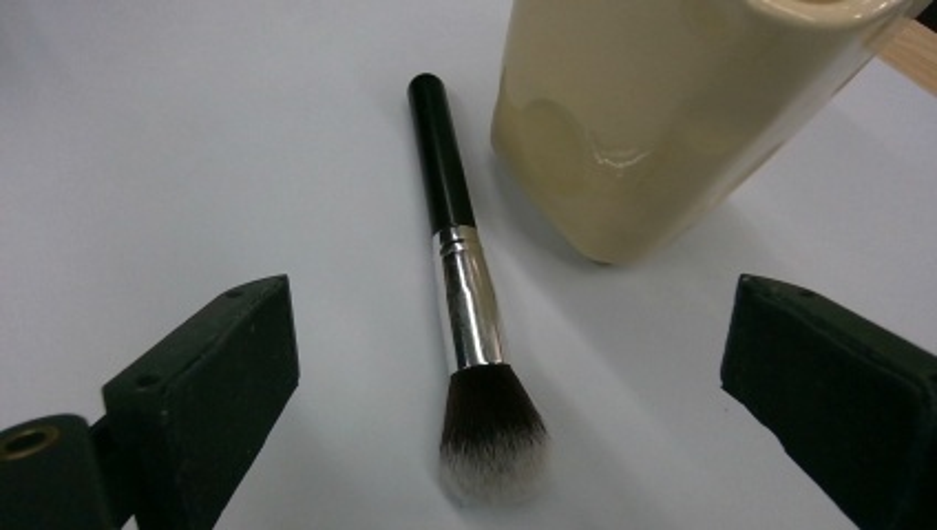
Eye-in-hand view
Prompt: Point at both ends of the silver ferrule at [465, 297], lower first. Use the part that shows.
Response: [479, 367] and [452, 228]

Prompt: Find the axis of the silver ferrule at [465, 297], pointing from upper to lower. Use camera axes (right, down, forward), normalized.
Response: (0.17, 0.87, -0.47)

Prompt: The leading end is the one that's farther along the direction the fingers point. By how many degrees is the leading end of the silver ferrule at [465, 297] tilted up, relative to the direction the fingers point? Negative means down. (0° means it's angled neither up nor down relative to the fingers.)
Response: 44

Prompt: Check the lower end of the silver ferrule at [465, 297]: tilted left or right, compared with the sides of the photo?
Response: Right.

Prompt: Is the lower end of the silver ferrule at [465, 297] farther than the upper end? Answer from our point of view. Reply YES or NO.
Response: NO

